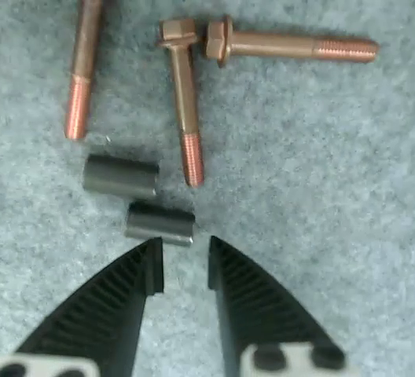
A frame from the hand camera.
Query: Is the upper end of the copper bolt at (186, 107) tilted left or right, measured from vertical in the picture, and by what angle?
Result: left by 6 deg
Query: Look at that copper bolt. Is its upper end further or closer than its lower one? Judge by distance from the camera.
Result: closer
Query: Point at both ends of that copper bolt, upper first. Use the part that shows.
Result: (176, 19) and (195, 186)
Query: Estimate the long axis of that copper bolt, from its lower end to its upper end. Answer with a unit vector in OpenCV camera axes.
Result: (-0.08, -0.88, -0.47)
